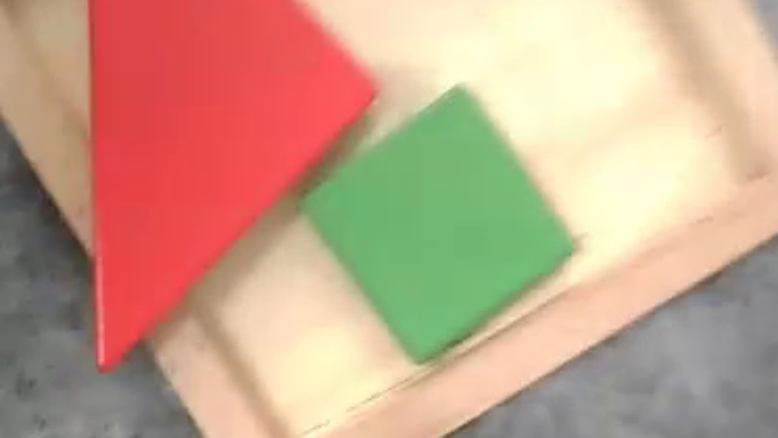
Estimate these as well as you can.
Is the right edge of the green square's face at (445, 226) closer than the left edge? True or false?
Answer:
false
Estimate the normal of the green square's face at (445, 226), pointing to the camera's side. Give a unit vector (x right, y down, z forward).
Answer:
x=0.15, y=0.00, z=-0.99
